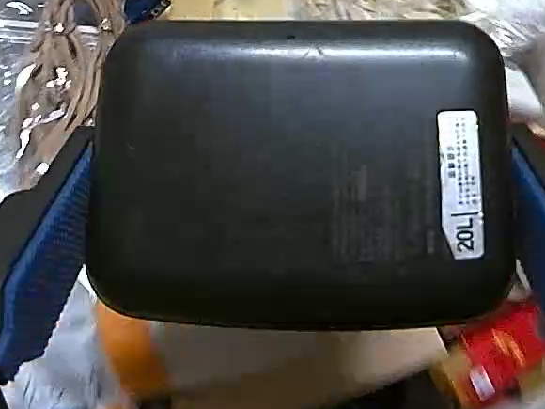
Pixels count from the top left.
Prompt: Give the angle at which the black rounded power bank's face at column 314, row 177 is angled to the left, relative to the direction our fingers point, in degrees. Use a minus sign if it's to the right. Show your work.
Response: Normal (right, down, forward): [-0.11, -0.08, -0.99]
Fingers: [0.02, -0.61, 0.79]
Result: 7

